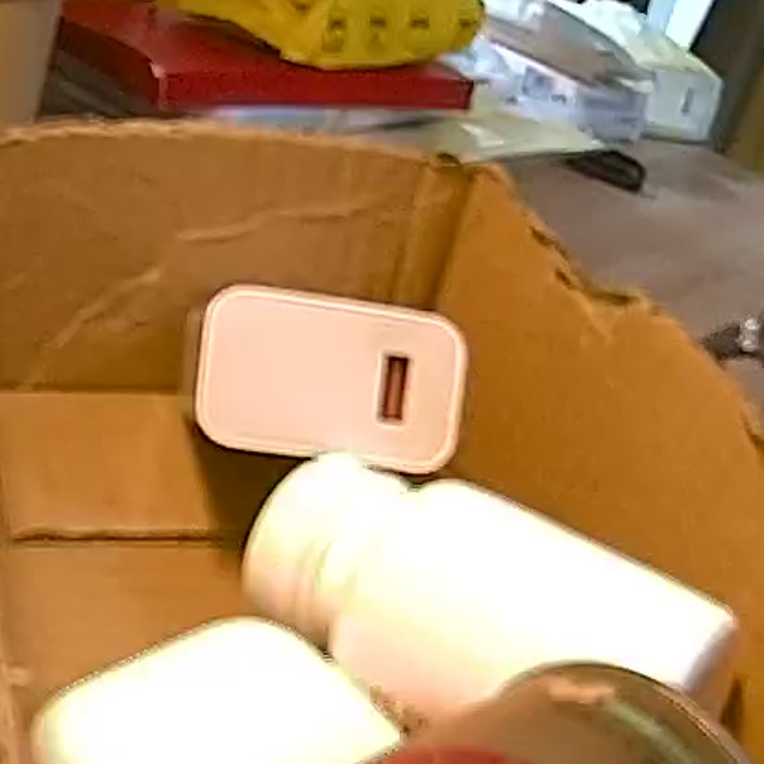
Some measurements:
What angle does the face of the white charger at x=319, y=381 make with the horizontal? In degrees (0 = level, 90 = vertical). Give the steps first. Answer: Normal (right, down, forward): (0.19, -0.01, -0.98)
Up: (0.28, -0.85, -0.44)
Result: 60 deg.
